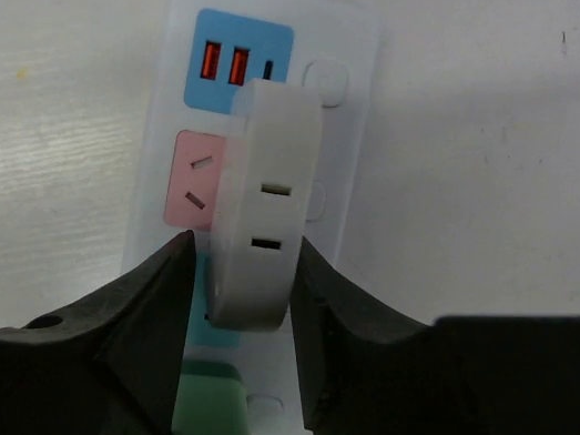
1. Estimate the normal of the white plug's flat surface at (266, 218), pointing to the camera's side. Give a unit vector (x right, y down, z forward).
x=0.21, y=0.24, z=-0.95
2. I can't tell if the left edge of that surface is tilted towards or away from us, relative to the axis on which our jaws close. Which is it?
Towards.
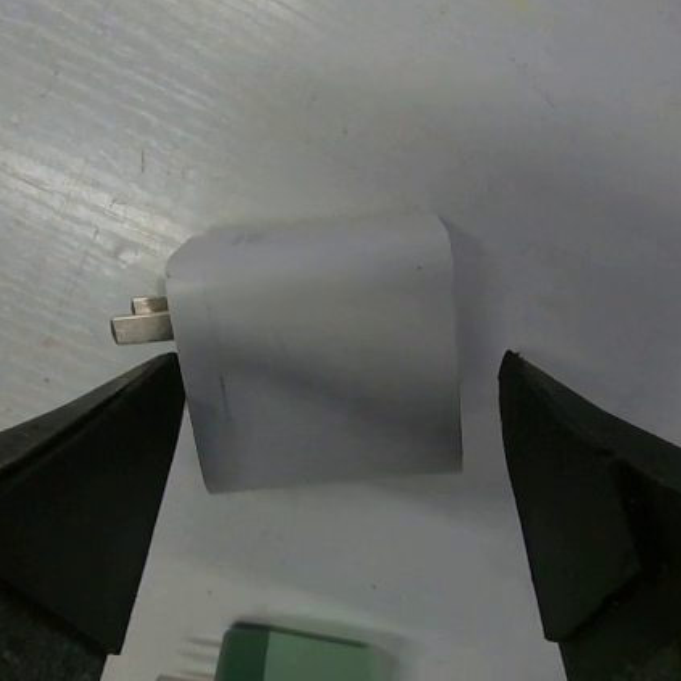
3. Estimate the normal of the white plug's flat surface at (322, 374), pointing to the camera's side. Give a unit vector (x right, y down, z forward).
x=-0.01, y=0.37, z=-0.93
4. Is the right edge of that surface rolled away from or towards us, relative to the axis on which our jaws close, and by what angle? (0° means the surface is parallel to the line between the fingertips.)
Away by 2 degrees.
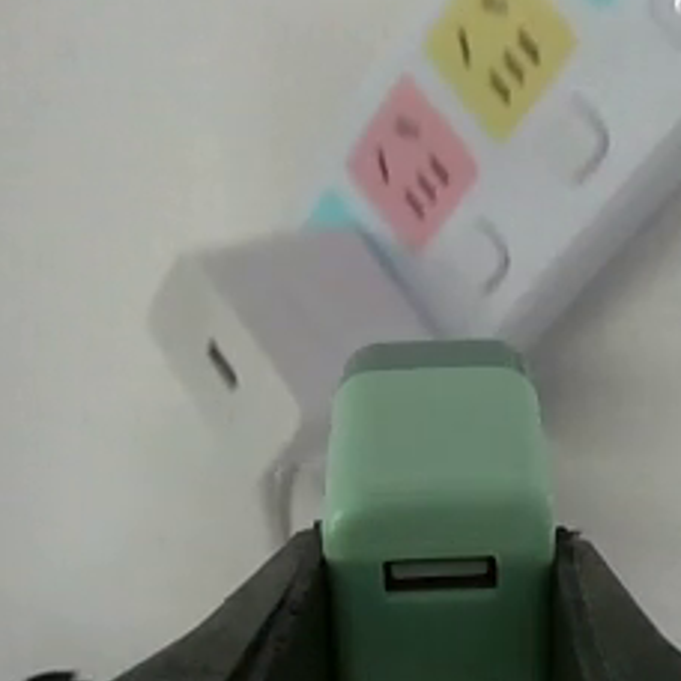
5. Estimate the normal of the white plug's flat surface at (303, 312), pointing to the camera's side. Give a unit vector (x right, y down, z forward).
x=0.44, y=-0.60, z=-0.67
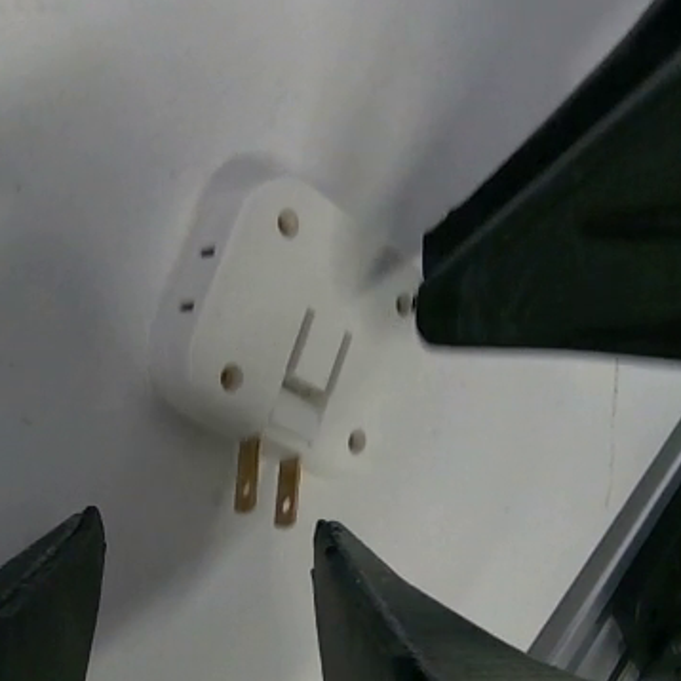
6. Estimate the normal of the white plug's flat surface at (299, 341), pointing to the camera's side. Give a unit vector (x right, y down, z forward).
x=0.67, y=0.01, z=-0.74
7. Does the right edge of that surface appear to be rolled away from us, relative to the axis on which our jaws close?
Yes.
